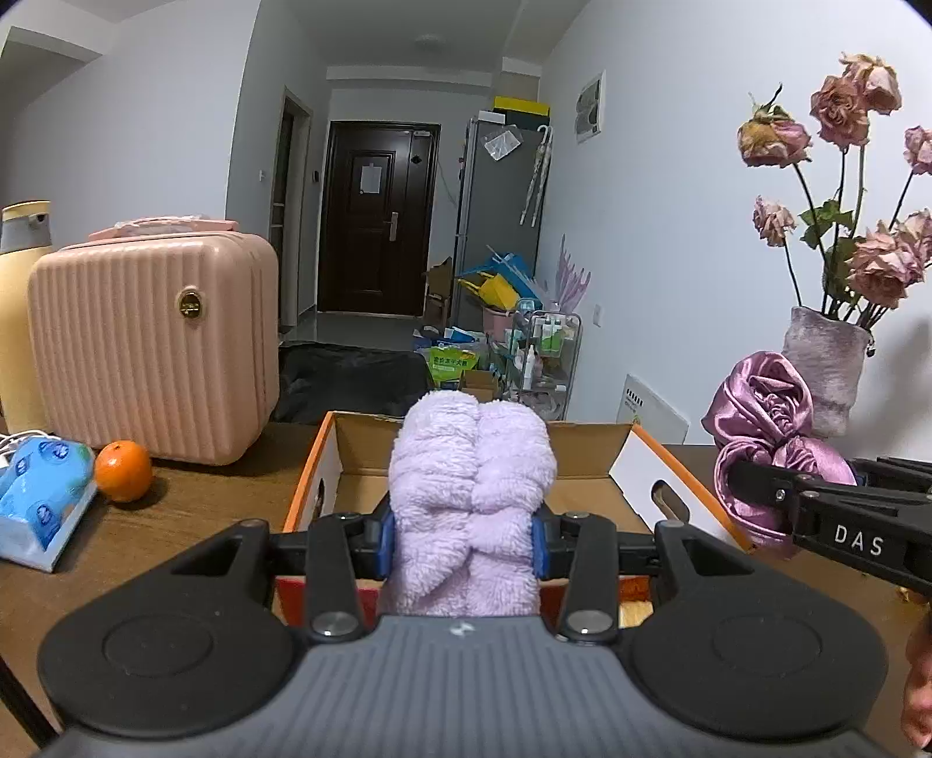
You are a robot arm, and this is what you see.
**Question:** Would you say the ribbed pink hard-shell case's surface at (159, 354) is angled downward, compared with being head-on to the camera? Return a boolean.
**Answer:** True

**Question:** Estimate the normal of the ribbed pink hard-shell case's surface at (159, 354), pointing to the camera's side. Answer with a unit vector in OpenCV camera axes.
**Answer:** [0.12, 0.33, -0.93]

